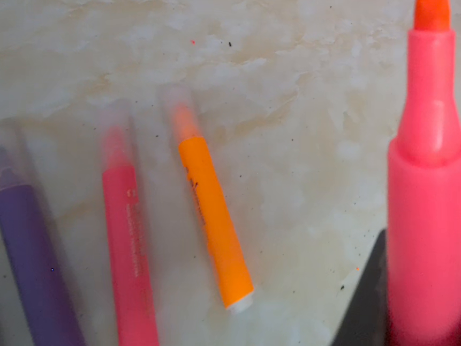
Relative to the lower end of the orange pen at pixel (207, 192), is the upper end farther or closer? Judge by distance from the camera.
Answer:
Farther.
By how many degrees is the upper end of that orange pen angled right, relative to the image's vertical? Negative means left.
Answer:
-18
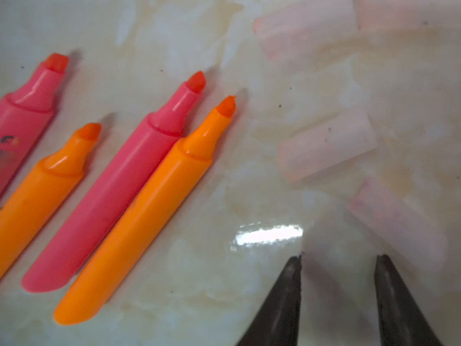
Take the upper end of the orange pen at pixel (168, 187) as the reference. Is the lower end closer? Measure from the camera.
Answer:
No.
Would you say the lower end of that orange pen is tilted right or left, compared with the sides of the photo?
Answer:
Left.
